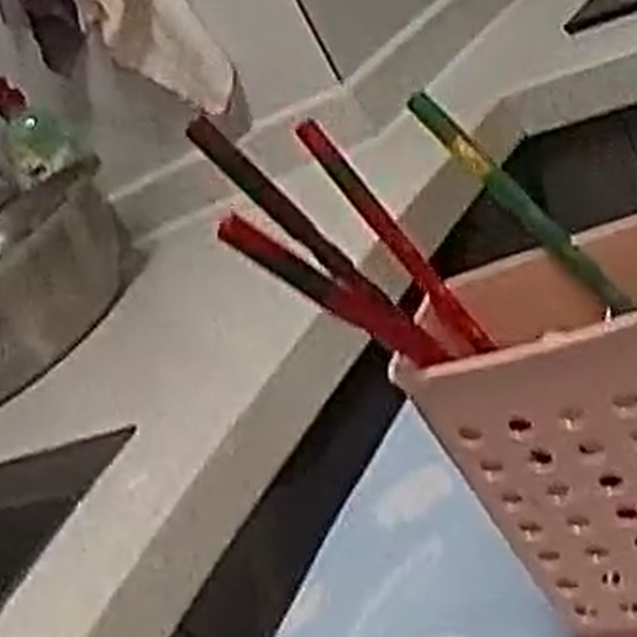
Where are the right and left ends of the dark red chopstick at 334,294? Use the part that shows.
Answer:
451,364 and 218,223
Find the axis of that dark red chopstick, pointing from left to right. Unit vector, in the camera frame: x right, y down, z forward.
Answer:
(0.76, 0.43, 0.49)
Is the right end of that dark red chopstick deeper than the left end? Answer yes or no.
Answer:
Yes
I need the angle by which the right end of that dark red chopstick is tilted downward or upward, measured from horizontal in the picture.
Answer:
Down by 31 degrees
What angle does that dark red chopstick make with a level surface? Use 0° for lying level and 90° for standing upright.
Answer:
64 degrees
